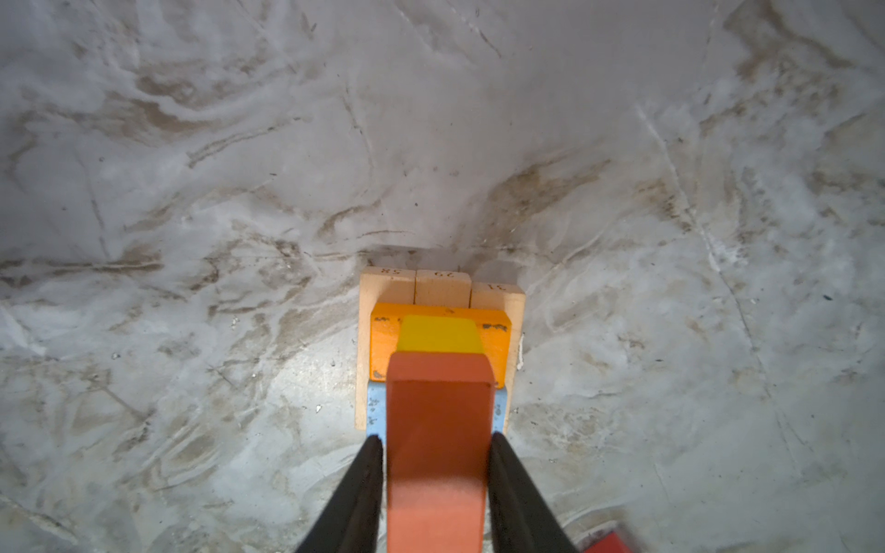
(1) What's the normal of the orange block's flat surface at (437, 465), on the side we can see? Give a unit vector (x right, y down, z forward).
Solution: x=0.04, y=0.20, z=-0.98
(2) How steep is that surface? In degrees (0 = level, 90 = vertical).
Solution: 3°
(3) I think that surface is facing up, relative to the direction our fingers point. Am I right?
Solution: Yes
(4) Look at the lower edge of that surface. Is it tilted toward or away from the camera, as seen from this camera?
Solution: Away
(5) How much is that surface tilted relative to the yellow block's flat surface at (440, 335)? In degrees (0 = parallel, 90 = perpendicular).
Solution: 87°
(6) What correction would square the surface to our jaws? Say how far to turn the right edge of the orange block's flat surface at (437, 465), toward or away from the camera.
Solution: 0°
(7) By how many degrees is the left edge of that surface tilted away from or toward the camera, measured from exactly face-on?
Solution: Toward by 2°
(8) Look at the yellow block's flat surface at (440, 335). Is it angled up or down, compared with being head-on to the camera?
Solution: Up
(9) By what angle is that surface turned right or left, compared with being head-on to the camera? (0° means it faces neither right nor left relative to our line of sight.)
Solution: Right by 3°
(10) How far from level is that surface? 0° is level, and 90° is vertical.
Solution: 90°
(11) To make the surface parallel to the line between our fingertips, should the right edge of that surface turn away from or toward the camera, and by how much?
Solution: Turn it toward the camera by 1°
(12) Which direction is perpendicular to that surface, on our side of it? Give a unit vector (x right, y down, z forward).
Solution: x=0.02, y=-0.97, z=-0.25
